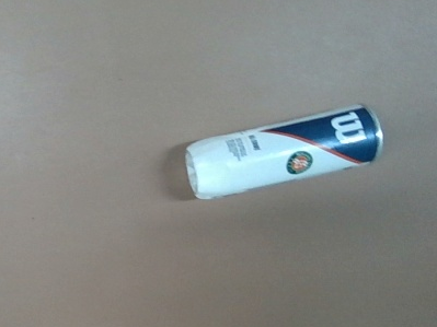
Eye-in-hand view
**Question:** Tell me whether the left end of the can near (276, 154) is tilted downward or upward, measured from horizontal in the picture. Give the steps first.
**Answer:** Ends: left (187, 173); right (382, 132)
Result: Down

